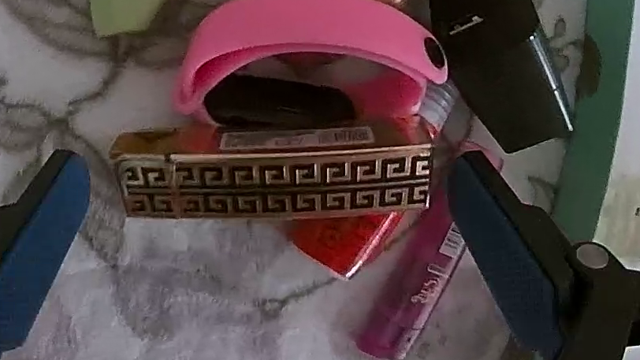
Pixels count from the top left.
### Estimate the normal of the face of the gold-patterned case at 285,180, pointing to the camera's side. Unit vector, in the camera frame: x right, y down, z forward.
x=0.05, y=0.53, z=-0.85

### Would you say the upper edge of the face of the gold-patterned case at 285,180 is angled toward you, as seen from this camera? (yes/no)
yes

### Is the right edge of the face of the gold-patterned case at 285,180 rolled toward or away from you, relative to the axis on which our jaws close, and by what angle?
toward me by 3°

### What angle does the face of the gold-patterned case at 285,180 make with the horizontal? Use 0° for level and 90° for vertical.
26°

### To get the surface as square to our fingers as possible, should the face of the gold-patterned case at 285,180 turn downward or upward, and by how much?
turn it downward by 2°

